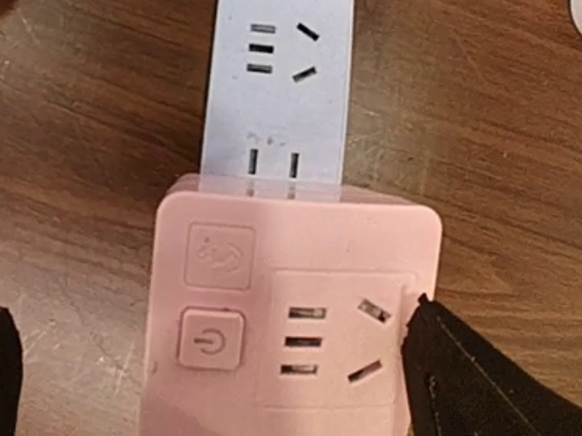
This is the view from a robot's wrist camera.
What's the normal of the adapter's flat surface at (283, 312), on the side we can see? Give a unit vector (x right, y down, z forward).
[0.06, 0.12, -0.99]
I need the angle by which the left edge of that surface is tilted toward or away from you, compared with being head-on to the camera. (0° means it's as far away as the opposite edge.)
3° toward me
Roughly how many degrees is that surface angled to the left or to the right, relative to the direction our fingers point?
6° to the left
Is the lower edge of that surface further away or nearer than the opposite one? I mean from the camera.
further away
